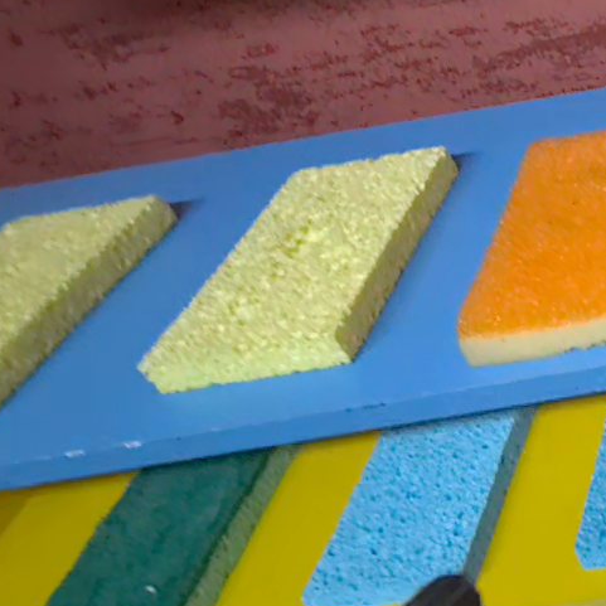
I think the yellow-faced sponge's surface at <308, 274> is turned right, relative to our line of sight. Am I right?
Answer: no
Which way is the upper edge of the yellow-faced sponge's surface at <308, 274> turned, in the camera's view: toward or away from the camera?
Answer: away
